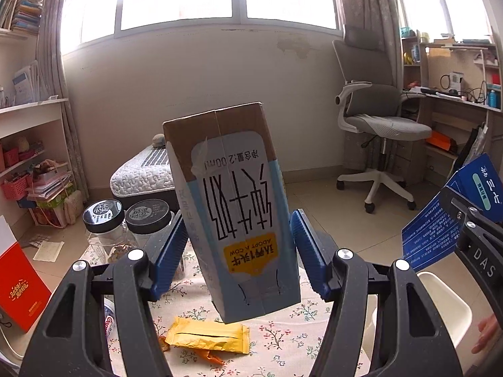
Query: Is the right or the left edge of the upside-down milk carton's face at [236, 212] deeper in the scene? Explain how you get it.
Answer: Normal (right, down, forward): x=0.22, y=0.11, z=-0.97
Result: the right edge
